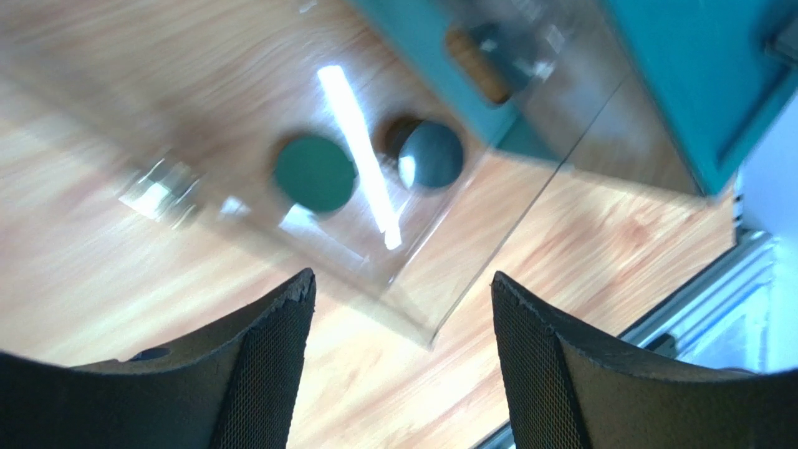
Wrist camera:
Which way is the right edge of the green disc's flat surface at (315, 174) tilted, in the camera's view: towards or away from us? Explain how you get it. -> Normal (right, down, forward): (0.38, 0.25, -0.89)
Result: away
